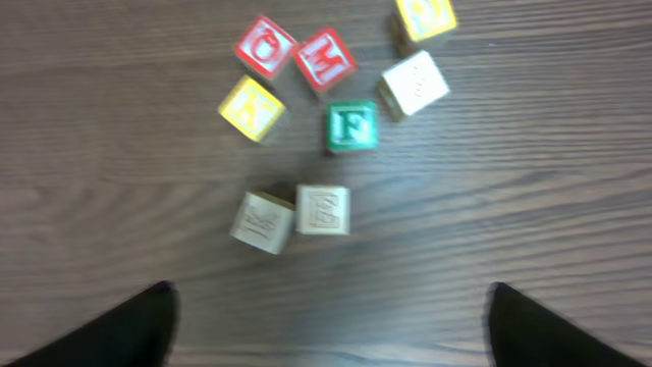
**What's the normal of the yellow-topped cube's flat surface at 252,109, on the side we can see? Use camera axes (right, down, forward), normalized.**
(0.03, -0.01, -1.00)

